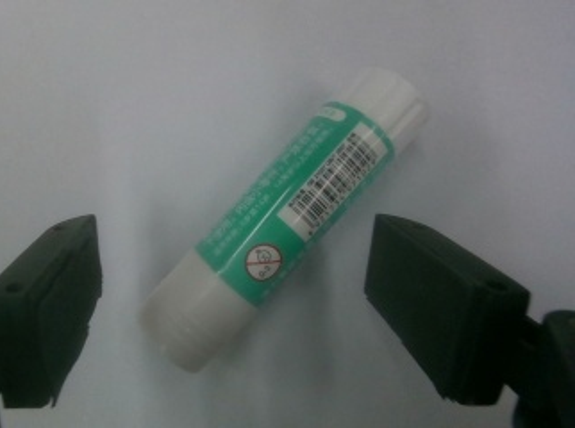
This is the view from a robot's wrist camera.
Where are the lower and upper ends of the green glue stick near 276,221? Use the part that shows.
162,350 and 402,78
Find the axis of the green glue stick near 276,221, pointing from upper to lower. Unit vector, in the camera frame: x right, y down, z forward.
x=-0.65, y=0.75, z=-0.10
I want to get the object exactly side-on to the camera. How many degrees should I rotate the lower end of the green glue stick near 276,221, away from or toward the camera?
turn it away from the camera by 5°
